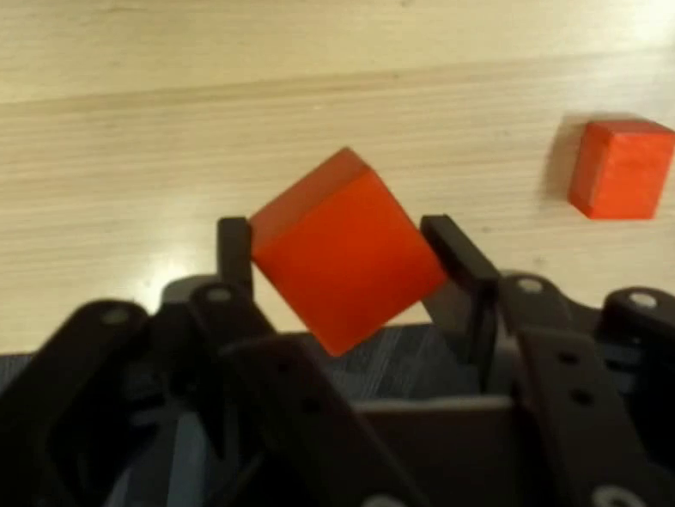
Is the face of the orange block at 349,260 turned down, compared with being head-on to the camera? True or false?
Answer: True.
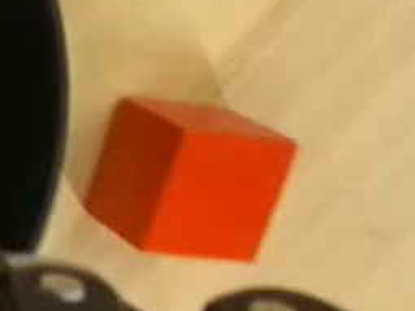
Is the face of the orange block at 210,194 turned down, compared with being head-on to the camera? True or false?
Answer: True.
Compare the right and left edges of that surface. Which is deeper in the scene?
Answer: Right.
